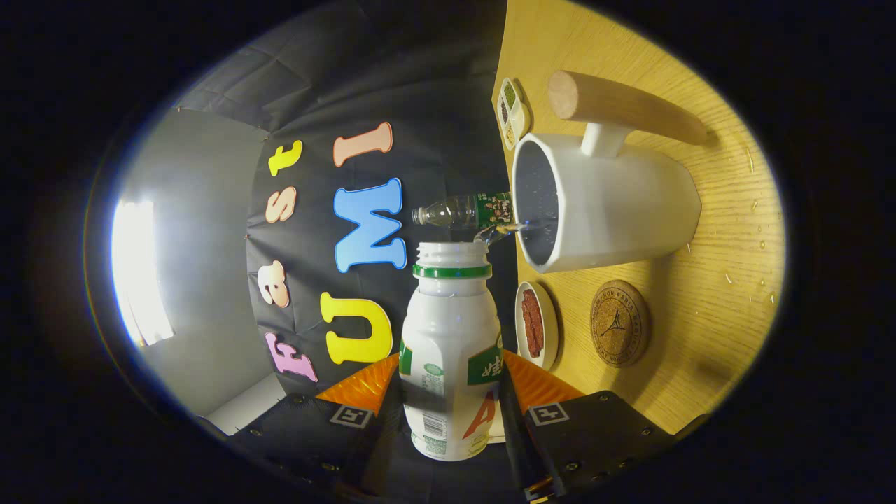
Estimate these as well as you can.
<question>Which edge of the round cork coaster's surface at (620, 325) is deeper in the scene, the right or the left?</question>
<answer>The left edge</answer>
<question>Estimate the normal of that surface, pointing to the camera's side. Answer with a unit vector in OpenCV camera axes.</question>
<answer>[-1.00, 0.07, 0.02]</answer>
